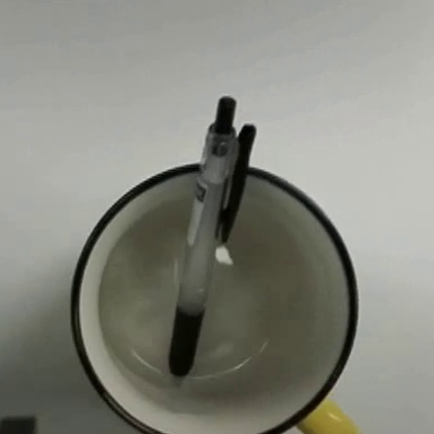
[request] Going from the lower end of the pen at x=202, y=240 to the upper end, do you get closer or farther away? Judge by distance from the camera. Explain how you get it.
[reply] Ends: upper x=227, y=96; lower x=178, y=377
Axis, lower to upper (right, down, forward): (0.13, -0.73, -0.67)
Result: Closer
